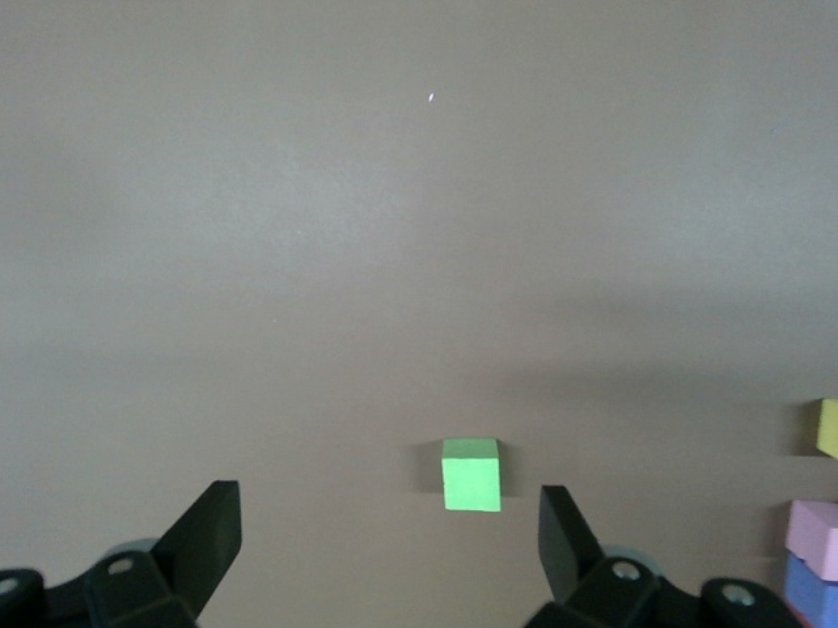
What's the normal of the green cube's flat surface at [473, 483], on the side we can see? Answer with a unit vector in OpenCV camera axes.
(-0.09, 0.12, -0.99)
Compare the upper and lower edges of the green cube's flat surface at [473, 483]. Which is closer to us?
the upper edge
